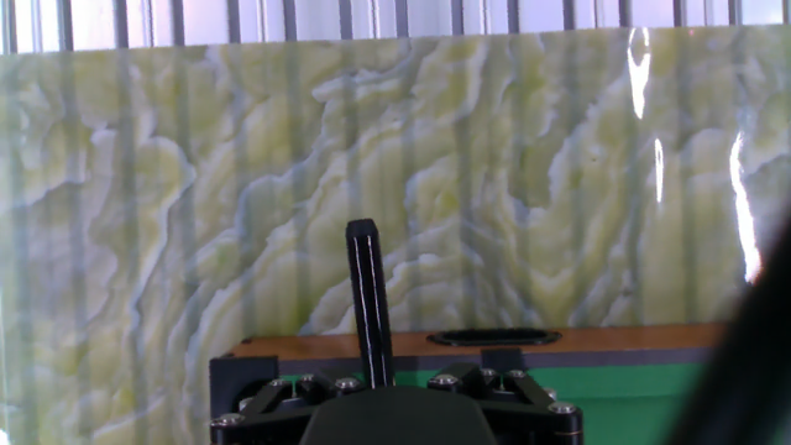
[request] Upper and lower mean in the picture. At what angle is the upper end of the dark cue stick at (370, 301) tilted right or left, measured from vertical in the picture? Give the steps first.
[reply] Ends: upper (360, 219); lower (381, 387)
Result: 7° left
